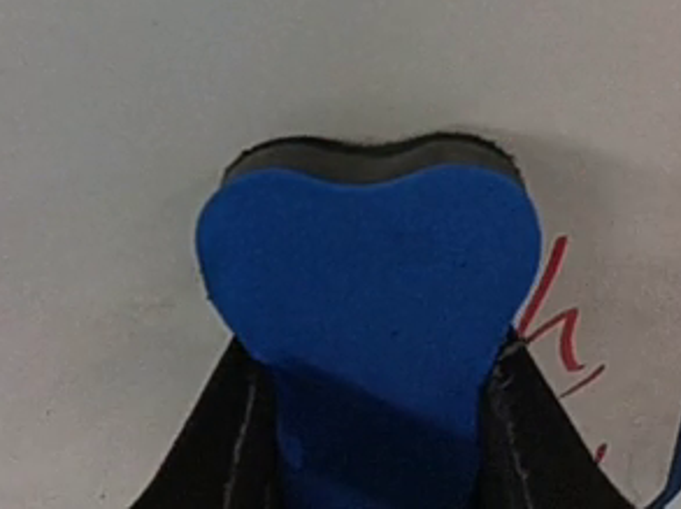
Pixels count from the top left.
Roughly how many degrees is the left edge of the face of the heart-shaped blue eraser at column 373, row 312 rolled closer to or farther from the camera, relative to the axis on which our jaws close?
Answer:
3° farther from the camera
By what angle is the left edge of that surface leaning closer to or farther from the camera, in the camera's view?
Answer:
4° farther from the camera
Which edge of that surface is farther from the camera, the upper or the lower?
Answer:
the lower edge
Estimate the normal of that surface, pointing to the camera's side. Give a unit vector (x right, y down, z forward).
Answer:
x=-0.10, y=0.33, z=-0.94
